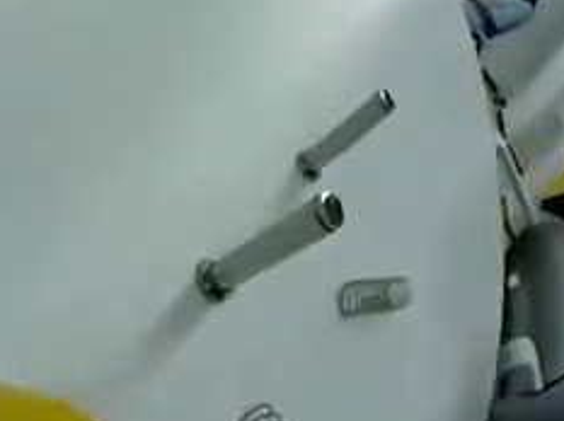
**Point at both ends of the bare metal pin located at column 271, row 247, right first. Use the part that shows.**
column 340, row 202 and column 199, row 288

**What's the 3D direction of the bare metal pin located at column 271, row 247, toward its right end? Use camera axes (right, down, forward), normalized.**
x=0.69, y=-0.43, z=-0.58

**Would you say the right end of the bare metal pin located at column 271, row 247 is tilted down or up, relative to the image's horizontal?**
up

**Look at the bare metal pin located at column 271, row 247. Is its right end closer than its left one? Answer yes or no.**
yes

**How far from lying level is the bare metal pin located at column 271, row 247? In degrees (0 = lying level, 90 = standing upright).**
89 degrees

